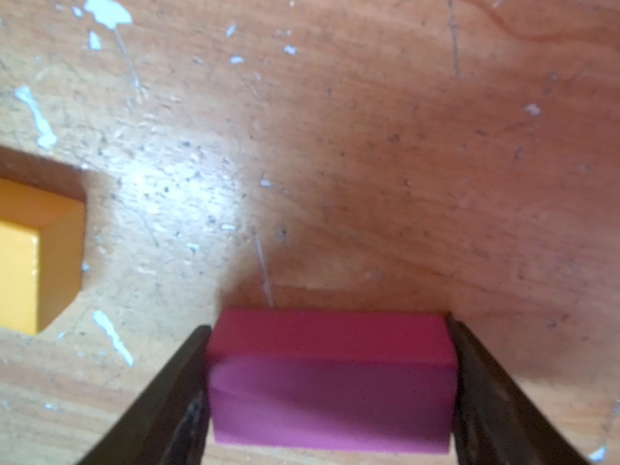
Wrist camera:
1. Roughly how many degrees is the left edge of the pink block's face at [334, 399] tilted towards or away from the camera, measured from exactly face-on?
2° away from the camera
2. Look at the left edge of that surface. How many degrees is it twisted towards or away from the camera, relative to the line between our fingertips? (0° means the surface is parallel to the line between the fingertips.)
1° away from the camera
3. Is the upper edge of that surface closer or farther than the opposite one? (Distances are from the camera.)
Closer
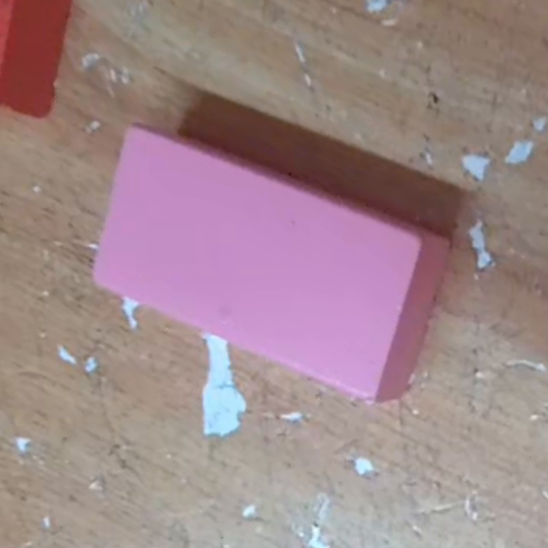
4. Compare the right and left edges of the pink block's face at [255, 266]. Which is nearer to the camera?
The right edge
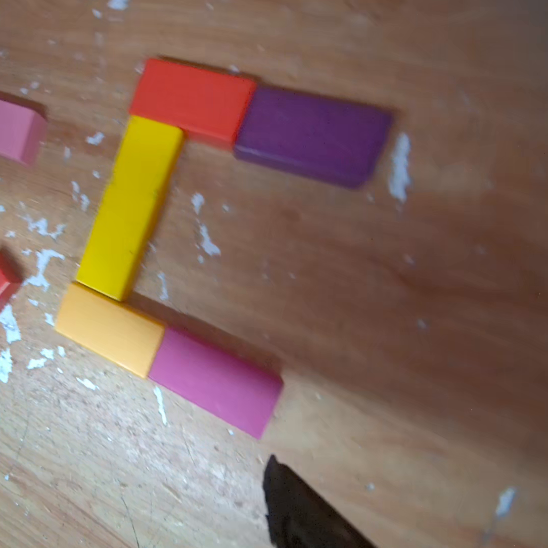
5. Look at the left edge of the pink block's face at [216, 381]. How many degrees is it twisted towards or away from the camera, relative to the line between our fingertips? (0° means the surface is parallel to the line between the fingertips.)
19° away from the camera
